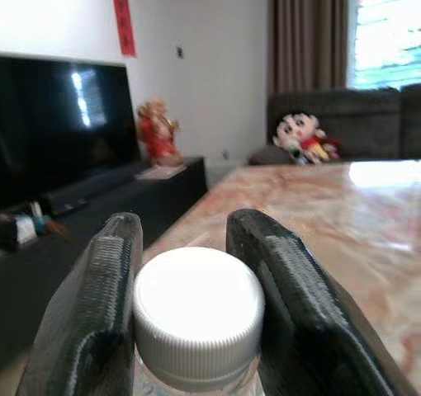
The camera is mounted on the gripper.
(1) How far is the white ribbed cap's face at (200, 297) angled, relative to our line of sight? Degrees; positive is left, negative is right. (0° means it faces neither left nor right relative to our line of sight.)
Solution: -1
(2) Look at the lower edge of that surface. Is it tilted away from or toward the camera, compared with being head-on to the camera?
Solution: toward
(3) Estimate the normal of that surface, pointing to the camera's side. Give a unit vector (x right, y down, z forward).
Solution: (0.01, -0.85, -0.53)
